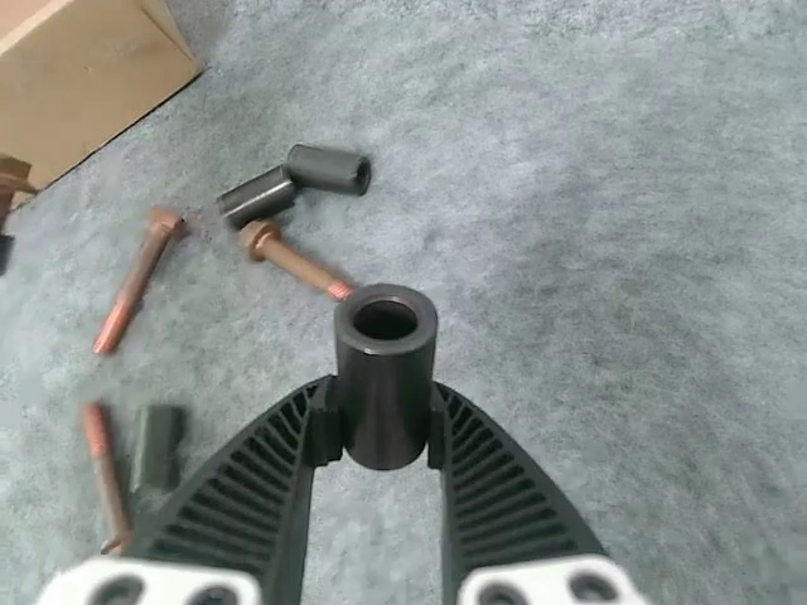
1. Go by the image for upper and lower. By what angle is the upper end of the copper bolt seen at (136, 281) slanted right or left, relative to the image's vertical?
25 deg right.
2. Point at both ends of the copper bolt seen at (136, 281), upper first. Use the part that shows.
(170, 211) and (102, 355)
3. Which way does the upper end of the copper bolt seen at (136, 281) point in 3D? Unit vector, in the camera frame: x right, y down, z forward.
x=0.39, y=-0.92, z=0.07
